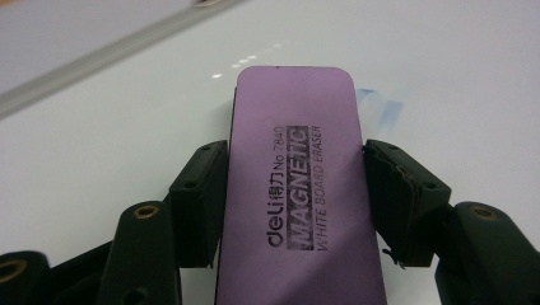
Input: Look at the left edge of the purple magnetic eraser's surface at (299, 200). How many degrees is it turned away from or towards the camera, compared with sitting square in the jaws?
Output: 0 deg.
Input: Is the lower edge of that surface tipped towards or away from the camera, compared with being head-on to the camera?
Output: Towards.
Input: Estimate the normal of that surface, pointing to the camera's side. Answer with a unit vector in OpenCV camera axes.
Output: [0.01, -0.42, -0.91]
